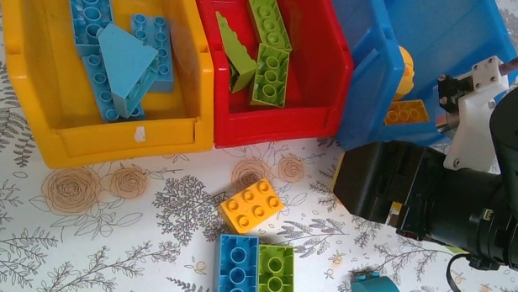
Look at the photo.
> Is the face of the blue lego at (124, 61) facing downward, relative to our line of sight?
nope
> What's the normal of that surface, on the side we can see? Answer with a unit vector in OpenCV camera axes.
(0.28, -0.38, -0.88)
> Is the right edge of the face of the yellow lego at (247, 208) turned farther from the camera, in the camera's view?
yep
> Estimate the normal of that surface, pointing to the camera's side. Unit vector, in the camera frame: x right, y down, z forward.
(0.29, -0.40, -0.87)
